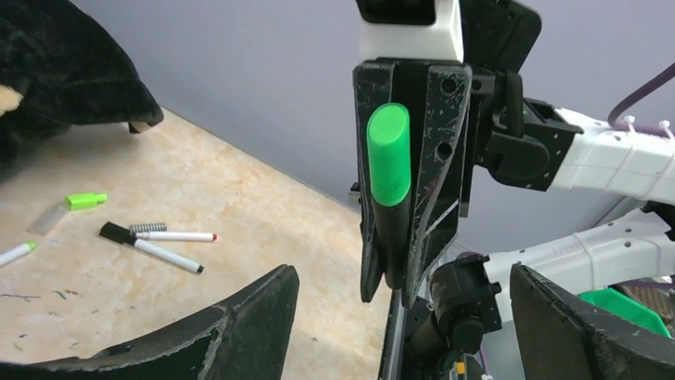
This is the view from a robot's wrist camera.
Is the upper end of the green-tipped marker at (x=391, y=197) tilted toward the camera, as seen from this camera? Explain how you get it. Ends: upper (x=386, y=103); lower (x=395, y=289)
Axis, lower to upper (right, down, forward): x=-0.12, y=-0.76, z=-0.64
Result: Yes
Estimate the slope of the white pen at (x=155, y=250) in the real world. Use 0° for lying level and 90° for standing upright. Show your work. Ends: left (x=102, y=227); right (x=202, y=270)
Axis, right to left (right, down, forward): x=-0.88, y=-0.47, z=-0.12
Up: x=0.43, y=-0.75, z=-0.50
Result: 2 deg
